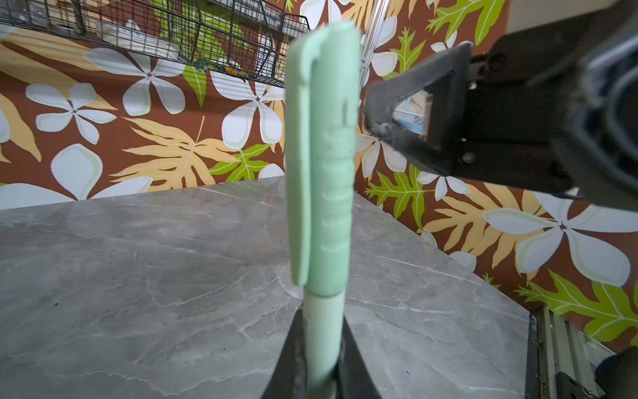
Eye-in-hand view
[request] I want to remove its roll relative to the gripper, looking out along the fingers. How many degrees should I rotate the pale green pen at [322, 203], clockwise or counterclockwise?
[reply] turn it 2 degrees clockwise
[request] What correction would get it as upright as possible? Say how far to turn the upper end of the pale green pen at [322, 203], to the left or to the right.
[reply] turn it 19 degrees to the right
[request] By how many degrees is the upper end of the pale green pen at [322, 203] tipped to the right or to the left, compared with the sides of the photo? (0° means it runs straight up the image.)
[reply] 1 degree to the left
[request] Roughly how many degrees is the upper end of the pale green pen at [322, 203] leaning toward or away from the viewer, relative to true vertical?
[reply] 5 degrees away from the viewer
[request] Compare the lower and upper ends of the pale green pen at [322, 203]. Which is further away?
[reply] the lower end
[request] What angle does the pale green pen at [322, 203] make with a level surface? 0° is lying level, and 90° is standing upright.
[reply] 70 degrees
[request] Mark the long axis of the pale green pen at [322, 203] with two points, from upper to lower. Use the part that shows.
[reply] [318, 22] and [326, 392]
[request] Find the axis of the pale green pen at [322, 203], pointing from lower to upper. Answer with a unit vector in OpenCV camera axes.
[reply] (-0.03, -0.95, -0.32)
